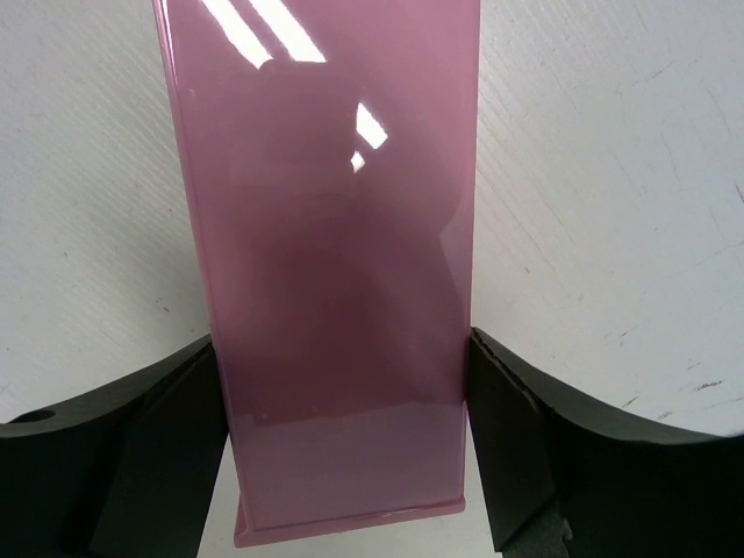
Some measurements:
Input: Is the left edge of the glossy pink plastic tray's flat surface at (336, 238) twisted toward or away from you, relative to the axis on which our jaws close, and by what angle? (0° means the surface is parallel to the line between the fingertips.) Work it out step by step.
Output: Normal (right, down, forward): (0.16, 0.29, -0.94)
Line between the fingertips: (1.00, 0.01, 0.00)
Result: 9 degrees toward me
